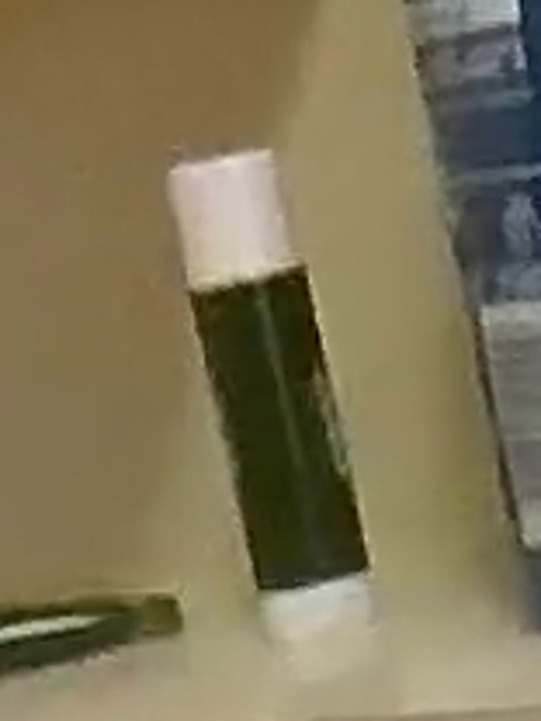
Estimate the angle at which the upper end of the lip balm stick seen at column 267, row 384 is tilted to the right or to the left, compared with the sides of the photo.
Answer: To the left by 13 degrees
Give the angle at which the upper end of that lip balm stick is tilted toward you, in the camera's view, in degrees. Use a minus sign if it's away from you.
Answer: 5
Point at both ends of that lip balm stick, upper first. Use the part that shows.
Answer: column 213, row 152 and column 322, row 618
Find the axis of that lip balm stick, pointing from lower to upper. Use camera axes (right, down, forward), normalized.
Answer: (-0.23, -0.97, -0.07)
